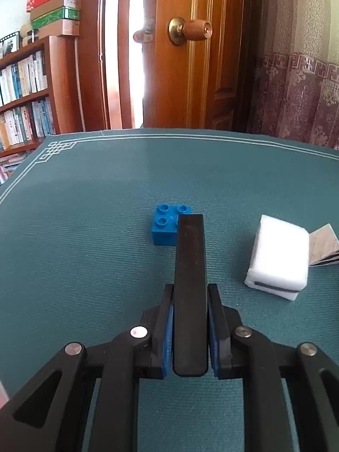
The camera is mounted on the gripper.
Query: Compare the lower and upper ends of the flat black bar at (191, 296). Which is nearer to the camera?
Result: the lower end
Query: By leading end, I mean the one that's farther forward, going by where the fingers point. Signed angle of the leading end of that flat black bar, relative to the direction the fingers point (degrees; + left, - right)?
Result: -1
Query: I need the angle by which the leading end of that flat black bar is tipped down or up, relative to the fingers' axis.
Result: 37° up
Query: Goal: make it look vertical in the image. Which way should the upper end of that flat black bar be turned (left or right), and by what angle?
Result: 0°
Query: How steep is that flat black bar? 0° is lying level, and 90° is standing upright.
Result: 3°
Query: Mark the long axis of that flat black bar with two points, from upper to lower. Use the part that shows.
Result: (191, 214) and (190, 377)
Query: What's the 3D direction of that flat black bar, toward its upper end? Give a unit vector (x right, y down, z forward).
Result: (0.06, -0.76, 0.65)
